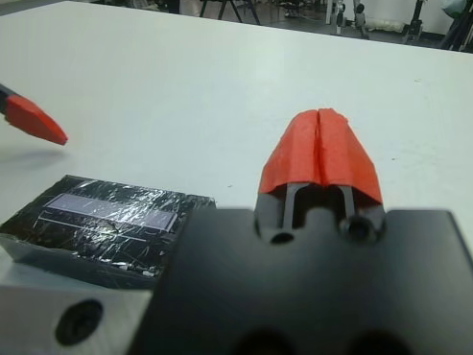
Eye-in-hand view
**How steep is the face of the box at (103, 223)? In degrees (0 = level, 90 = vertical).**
0 deg

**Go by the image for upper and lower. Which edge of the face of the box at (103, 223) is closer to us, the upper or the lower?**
lower

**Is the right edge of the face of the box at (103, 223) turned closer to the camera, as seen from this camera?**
yep

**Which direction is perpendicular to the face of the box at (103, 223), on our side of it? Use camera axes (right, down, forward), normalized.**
[-0.10, -0.75, -0.66]

